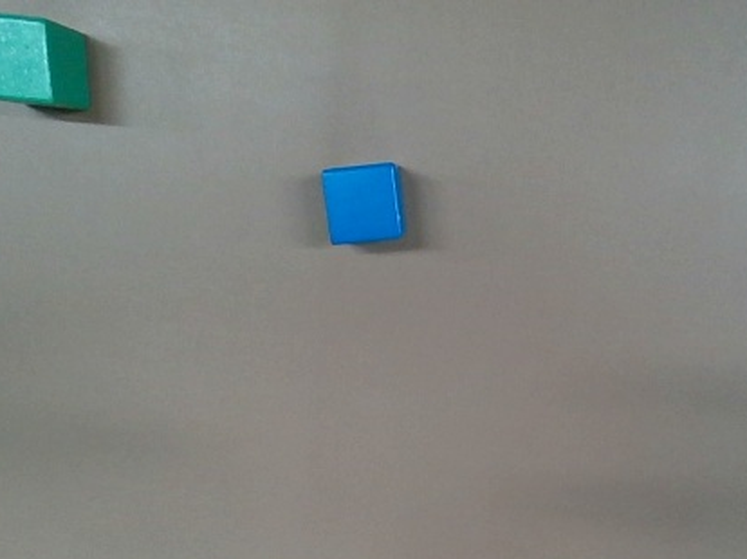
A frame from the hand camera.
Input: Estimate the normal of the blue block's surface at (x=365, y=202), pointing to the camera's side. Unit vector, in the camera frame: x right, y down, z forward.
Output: [-0.12, 0.14, -0.98]
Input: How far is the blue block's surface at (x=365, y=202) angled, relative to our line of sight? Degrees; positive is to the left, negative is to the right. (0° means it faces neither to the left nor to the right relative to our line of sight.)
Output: 7
